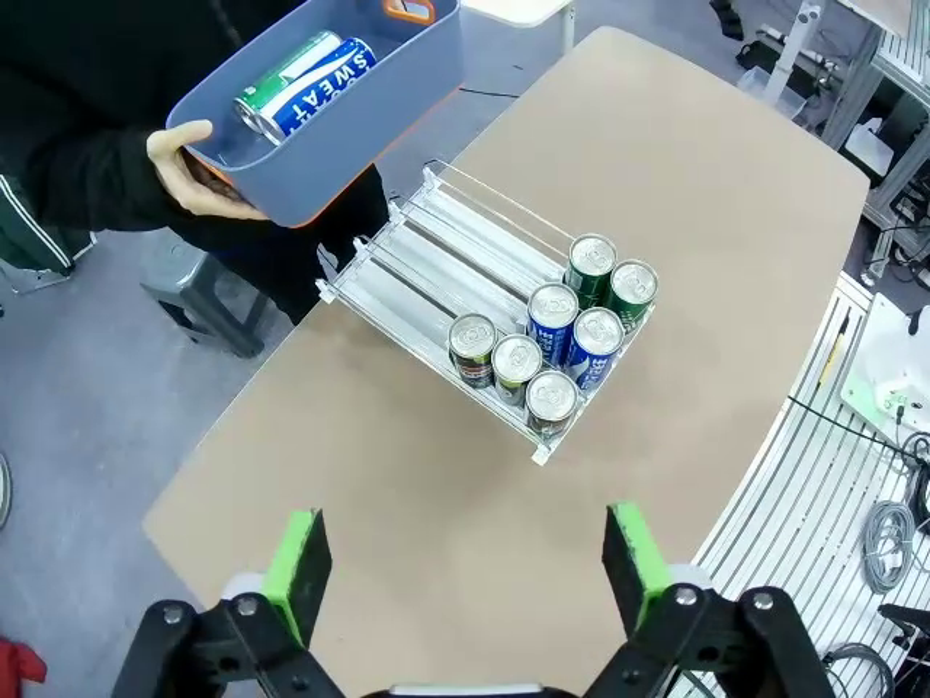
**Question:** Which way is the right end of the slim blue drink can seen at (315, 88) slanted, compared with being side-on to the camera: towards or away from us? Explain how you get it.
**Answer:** Ends: right (369, 47); left (263, 132)
Axis, left to right (right, down, forward): (0.64, -0.74, 0.22)
Result: away from us

